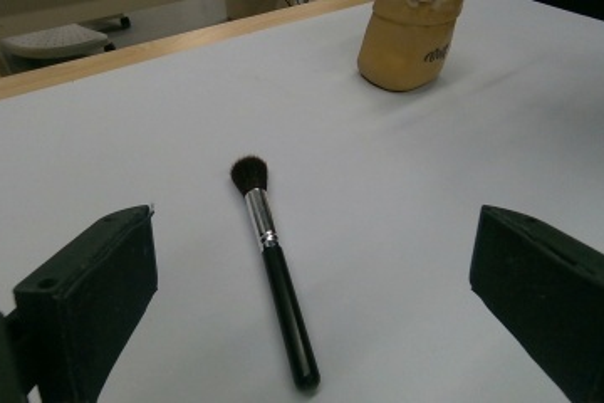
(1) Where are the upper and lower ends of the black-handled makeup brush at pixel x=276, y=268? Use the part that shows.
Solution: x=244, y=157 and x=311, y=390
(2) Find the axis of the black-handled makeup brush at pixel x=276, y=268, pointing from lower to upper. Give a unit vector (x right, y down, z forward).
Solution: x=-0.28, y=-0.71, z=0.64
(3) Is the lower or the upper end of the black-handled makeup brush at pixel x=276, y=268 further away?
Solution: the upper end
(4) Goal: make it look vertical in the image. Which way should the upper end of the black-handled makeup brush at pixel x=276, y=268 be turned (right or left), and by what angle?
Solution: turn it 16 degrees right
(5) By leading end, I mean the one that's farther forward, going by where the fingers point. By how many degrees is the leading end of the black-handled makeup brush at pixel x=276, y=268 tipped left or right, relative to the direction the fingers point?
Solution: 16 degrees left
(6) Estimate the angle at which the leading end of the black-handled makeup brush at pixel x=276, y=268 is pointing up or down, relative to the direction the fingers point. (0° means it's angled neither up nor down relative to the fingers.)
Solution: 30 degrees up
